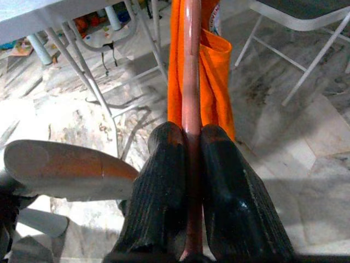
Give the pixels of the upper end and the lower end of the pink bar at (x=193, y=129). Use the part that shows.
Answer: (x=189, y=0) and (x=196, y=259)
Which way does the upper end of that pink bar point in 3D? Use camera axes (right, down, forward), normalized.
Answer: x=0.01, y=-0.92, z=0.40
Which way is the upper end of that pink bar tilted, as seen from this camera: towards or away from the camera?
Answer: Away from the camera.
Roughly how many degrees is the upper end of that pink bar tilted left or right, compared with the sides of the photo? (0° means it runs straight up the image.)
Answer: Left by 2 degrees.
